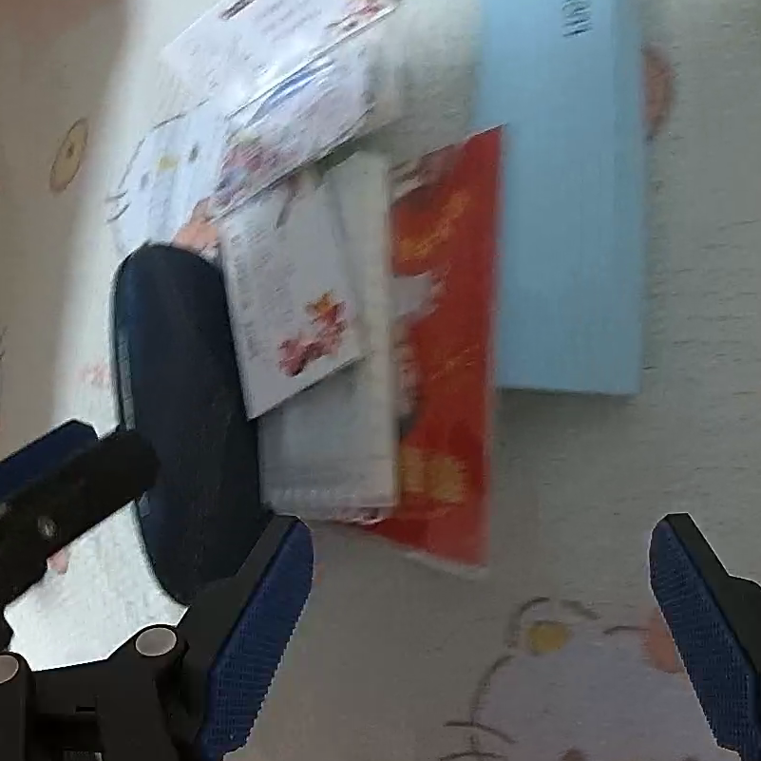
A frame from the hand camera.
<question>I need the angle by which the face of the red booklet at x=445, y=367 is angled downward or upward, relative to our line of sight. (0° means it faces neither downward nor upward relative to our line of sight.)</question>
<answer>7 degrees up</answer>
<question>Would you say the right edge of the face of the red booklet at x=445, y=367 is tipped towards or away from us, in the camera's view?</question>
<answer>towards</answer>
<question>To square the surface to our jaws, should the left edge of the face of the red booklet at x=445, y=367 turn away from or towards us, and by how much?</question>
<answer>turn it 42 degrees towards us</answer>
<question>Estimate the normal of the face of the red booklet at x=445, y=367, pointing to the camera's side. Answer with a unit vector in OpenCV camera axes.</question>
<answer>(-0.77, -0.07, -0.63)</answer>
